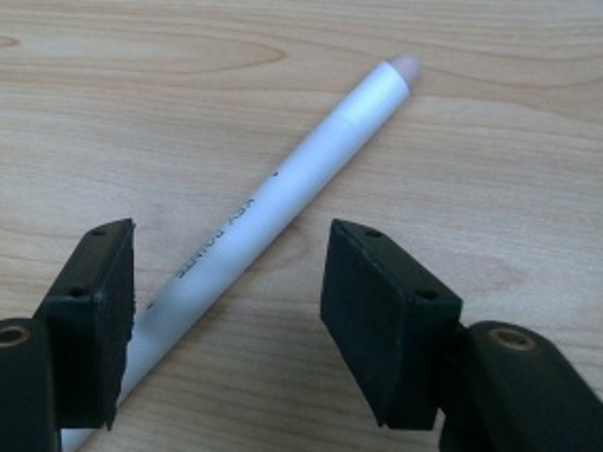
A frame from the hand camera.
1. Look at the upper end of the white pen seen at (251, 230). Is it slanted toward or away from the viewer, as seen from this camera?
Away
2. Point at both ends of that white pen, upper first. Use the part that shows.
(413, 58) and (105, 385)
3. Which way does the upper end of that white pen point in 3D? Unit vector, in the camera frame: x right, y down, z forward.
x=0.63, y=-0.71, z=0.33
